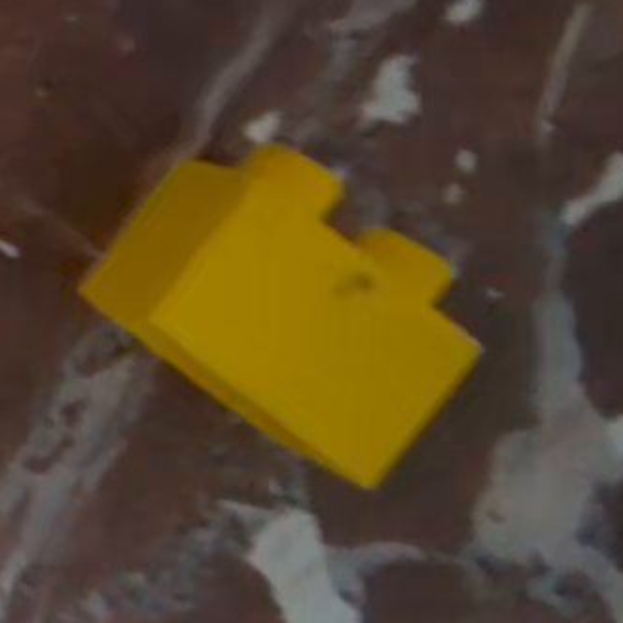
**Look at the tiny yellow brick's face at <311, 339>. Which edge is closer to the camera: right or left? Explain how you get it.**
Normal (right, down, forward): (0.57, 0.22, -0.79)
Result: left

